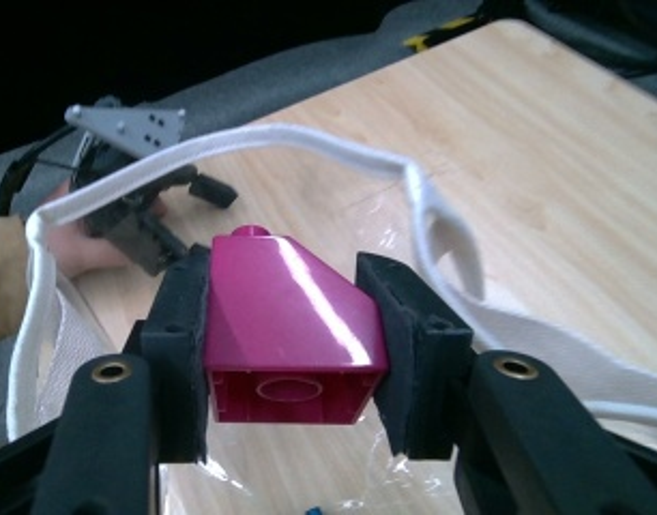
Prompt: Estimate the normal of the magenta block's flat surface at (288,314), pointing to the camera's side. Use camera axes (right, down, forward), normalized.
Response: (0.09, -0.67, -0.73)

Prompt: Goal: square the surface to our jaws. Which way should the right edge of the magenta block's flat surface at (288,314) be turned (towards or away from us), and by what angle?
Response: Turn it 3° away from us

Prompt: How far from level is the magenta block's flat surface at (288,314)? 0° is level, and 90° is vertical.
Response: 11°

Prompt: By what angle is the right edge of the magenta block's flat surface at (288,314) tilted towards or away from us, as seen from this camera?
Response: 2° away

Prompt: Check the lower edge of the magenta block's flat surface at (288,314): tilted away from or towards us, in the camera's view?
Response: Towards

